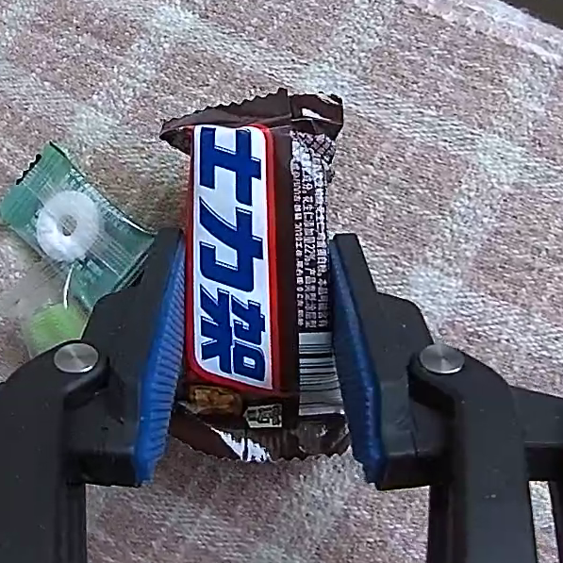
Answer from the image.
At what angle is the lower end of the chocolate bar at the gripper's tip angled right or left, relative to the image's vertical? 0 degrees
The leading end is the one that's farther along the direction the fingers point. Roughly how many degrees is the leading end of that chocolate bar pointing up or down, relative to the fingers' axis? up by 57 degrees
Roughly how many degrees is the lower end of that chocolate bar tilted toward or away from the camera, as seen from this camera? toward by 1 degree
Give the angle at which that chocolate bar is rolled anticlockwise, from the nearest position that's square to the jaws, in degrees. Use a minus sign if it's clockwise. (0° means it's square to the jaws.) 0
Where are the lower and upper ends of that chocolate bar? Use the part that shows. column 255, row 459 and column 257, row 90
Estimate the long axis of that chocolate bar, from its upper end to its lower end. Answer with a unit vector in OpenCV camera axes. [0.00, 1.00, 0.00]
